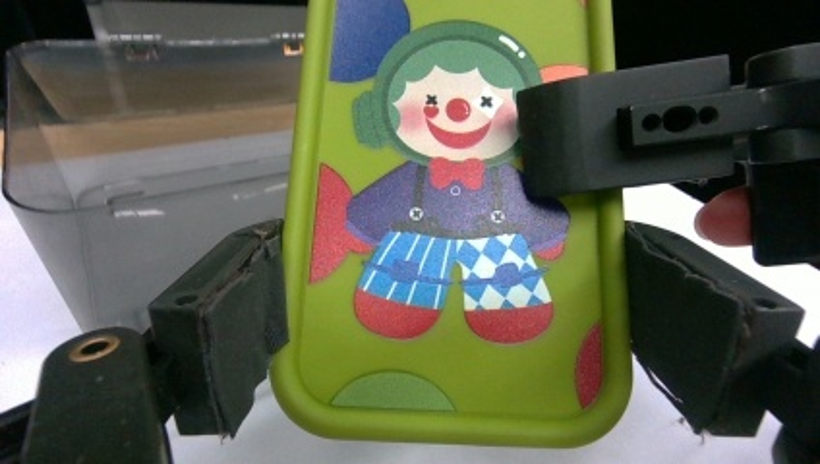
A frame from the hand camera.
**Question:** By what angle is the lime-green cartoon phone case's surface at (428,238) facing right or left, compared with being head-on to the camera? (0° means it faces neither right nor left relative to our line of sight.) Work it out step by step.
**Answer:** Normal (right, down, forward): (-0.04, -0.19, -0.98)
Result: 0 deg

